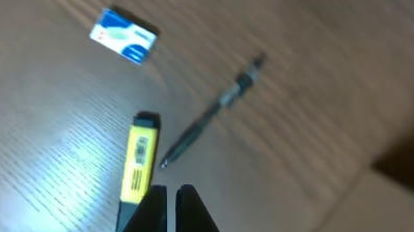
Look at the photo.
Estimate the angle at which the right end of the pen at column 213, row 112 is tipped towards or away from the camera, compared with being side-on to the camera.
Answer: towards by 4 degrees
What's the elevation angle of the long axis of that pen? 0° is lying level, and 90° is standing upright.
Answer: 0 degrees
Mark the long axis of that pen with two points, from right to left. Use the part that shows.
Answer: column 267, row 57 and column 159, row 165
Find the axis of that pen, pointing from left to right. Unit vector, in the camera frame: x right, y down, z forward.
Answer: x=0.70, y=-0.70, z=-0.08
